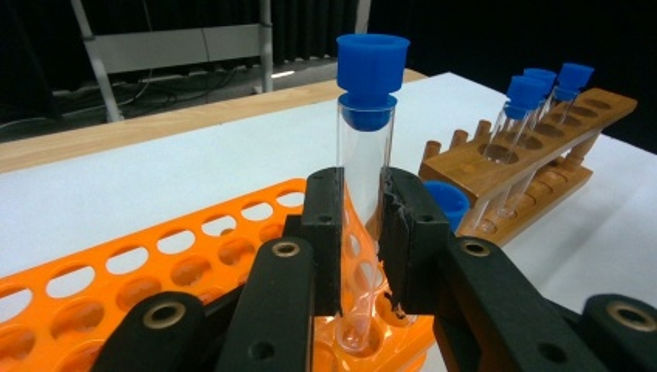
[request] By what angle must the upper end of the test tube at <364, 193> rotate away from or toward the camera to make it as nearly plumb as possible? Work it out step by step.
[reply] Ends: upper <372, 34>; lower <356, 353>
Axis, lower to upper (right, down, forward): [-0.01, -0.86, -0.50]
Up: [0.08, -0.79, -0.61]
Result: turn it 6 degrees toward the camera
